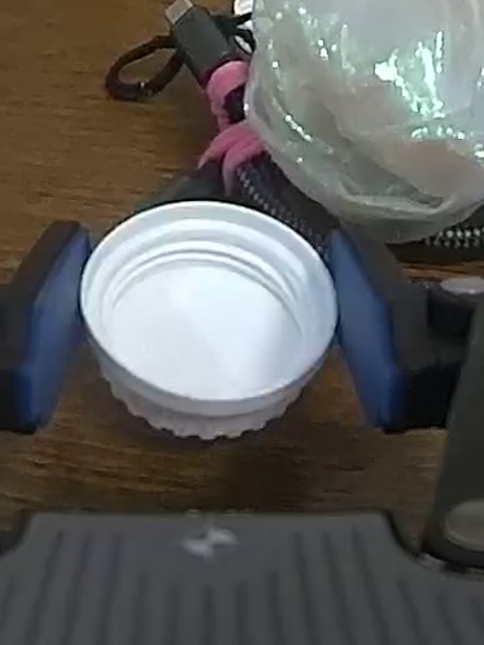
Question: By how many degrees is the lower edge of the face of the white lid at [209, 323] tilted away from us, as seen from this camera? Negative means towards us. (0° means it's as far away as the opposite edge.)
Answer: -20

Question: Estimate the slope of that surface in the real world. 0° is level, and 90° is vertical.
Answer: 20 degrees.

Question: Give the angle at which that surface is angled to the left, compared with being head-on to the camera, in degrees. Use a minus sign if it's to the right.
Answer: -6

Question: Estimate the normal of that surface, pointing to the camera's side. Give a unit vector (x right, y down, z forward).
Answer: (0.13, -0.34, -0.93)

